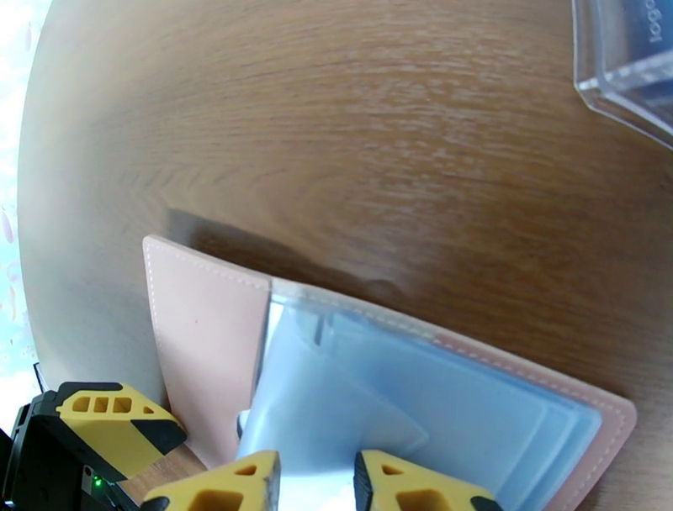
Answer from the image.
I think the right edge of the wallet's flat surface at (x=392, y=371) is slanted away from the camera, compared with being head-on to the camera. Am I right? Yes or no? No
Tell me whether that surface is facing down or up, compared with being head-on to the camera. Down
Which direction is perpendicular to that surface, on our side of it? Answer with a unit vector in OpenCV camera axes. x=-0.48, y=0.19, z=-0.86
